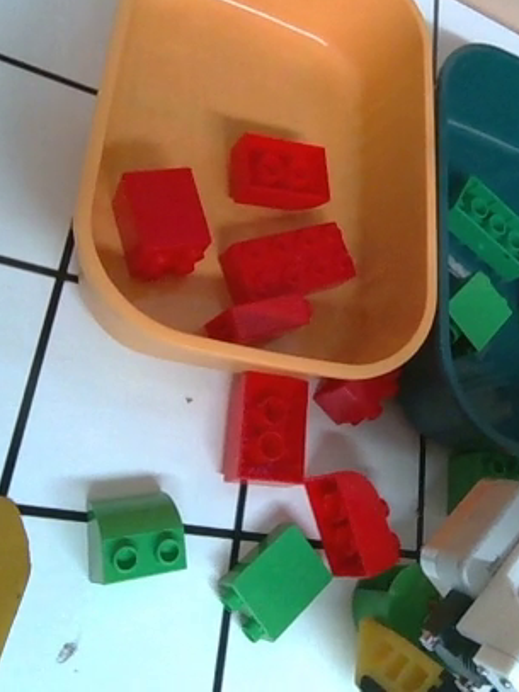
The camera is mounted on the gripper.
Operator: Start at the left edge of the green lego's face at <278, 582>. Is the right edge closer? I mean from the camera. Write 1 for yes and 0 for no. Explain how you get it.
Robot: Normal (right, down, forward): x=0.37, y=-0.24, z=-0.90
Result: 0
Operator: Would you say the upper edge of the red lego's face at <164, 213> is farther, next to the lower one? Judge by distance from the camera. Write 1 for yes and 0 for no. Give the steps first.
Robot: Normal (right, down, forward): x=0.34, y=-0.21, z=-0.92
Result: 1
